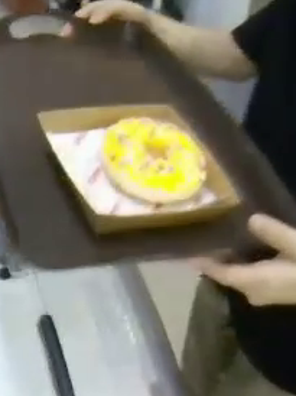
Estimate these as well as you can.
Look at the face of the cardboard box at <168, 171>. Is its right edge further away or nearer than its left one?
further away
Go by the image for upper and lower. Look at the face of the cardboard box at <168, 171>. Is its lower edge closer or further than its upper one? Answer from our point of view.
closer
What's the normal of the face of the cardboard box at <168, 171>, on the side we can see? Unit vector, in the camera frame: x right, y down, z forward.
(0.12, -0.68, -0.73)
